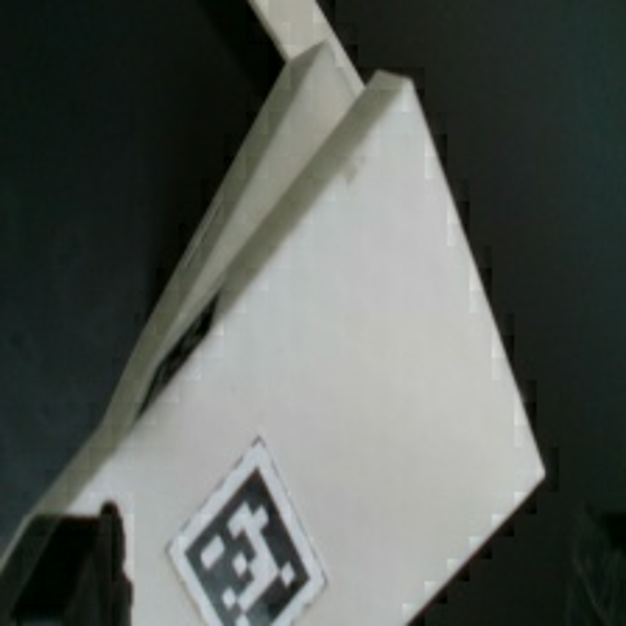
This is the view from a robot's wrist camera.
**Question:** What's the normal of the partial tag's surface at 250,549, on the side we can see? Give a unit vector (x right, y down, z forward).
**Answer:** x=0.09, y=0.28, z=-0.95

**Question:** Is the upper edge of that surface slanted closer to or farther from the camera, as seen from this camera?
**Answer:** closer to the camera

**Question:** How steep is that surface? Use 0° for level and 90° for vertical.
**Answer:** 3°

